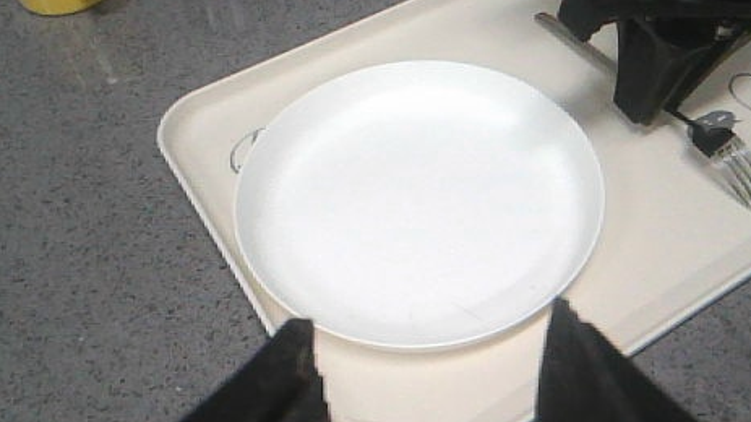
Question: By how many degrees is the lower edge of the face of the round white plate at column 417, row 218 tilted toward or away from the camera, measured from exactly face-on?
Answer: toward by 38°

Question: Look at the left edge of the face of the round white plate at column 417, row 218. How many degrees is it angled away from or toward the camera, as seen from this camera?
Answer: away by 5°

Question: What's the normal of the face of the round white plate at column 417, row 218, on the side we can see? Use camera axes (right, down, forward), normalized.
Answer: (-0.11, -0.62, -0.78)

